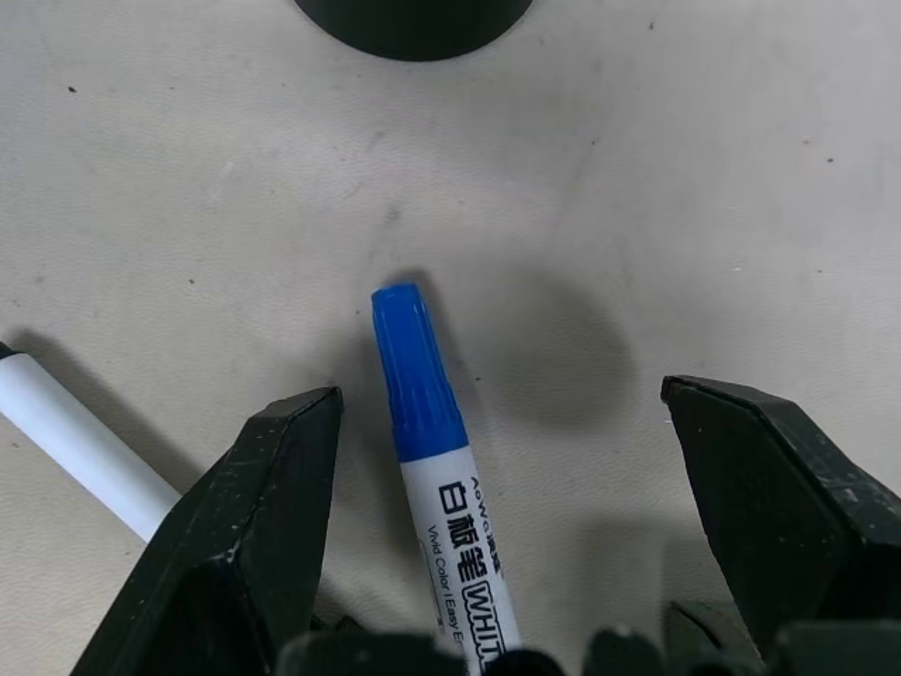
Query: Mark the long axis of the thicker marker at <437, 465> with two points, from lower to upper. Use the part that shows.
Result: <491, 670> and <391, 285>
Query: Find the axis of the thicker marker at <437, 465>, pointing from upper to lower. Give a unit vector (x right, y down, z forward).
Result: x=0.26, y=0.95, z=-0.15
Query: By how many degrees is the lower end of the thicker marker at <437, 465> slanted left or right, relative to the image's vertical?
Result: 15° right
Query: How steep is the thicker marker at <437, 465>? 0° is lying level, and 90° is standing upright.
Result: 4°
